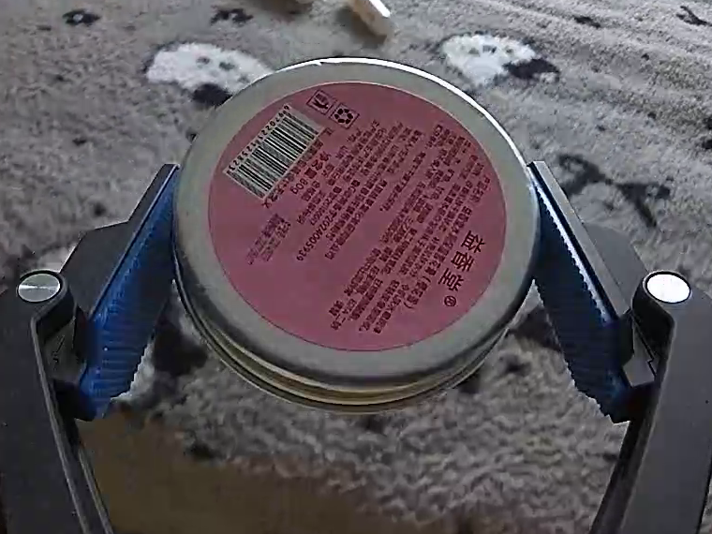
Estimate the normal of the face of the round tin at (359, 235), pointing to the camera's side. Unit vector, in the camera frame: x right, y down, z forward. x=0.12, y=-0.25, z=-0.96
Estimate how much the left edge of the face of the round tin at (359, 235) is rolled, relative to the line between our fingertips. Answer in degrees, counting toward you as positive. 6
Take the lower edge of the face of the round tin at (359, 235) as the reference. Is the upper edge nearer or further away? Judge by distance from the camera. further away
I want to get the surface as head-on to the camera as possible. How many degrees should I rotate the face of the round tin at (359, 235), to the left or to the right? turn it 7° to the left
